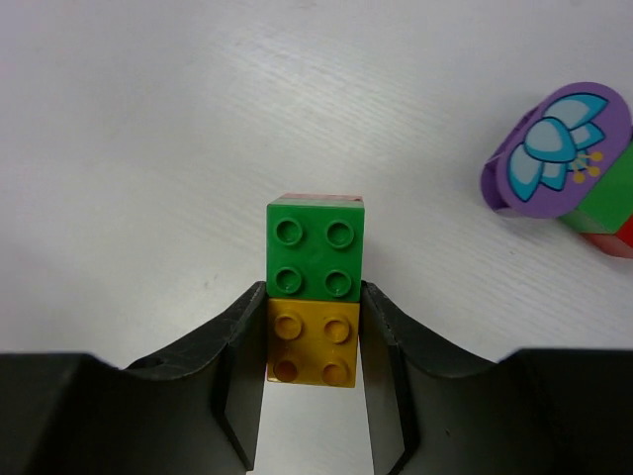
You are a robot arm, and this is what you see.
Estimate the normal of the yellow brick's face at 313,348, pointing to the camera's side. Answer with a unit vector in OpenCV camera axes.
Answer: (-0.10, 0.20, -0.97)
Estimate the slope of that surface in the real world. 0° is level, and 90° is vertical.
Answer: 10 degrees
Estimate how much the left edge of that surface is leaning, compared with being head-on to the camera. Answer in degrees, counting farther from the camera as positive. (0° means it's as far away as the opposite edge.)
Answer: 7
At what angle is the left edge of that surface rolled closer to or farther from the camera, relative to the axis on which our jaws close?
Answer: 5 degrees farther from the camera
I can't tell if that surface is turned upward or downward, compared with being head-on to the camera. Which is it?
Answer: downward
